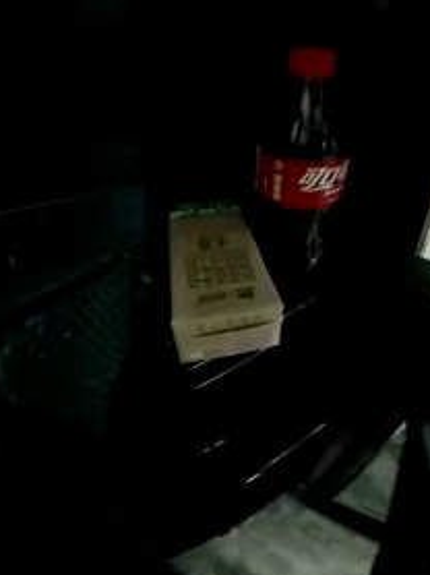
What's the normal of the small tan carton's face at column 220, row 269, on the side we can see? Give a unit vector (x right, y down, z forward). [-0.05, -0.65, -0.75]
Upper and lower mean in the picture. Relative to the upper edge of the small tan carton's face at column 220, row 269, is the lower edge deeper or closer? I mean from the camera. closer
